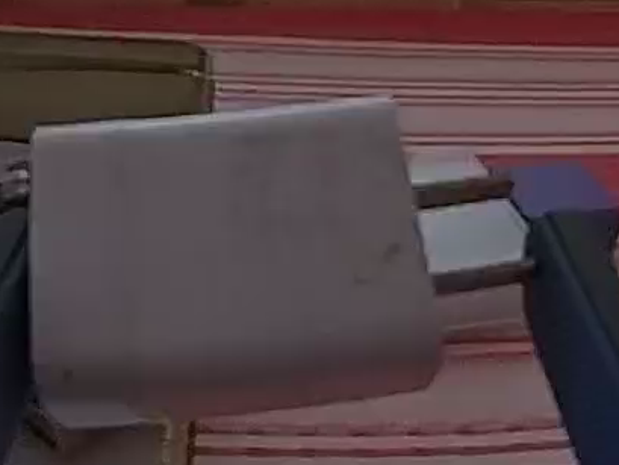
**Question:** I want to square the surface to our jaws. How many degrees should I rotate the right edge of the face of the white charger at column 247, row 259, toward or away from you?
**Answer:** 0 degrees

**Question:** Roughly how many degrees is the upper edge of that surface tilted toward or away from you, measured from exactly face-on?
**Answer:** away from me by 20 degrees

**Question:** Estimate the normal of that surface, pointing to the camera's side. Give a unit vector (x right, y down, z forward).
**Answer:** x=0.03, y=-0.37, z=-0.93

